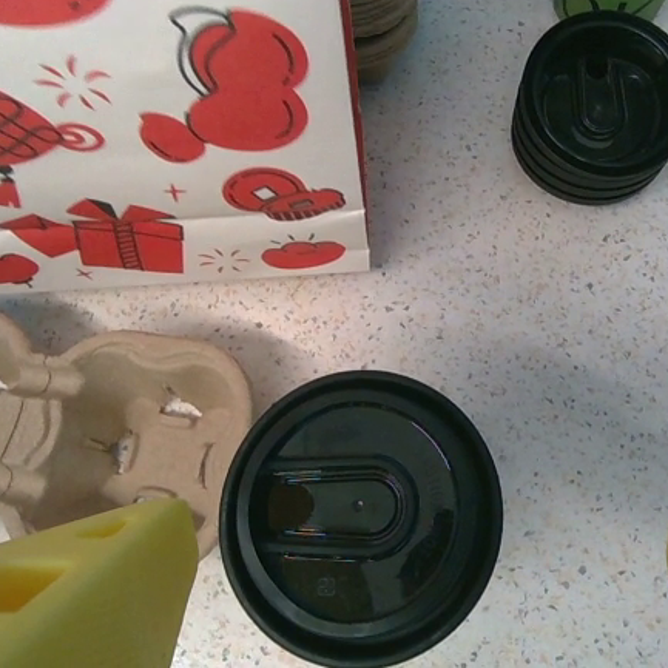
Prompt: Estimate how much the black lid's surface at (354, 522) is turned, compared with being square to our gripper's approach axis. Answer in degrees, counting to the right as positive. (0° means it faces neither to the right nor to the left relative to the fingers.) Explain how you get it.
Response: Normal (right, down, forward): [-0.18, -0.26, -0.95]
Fingers: [0.13, -0.49, 0.86]
Result: -2

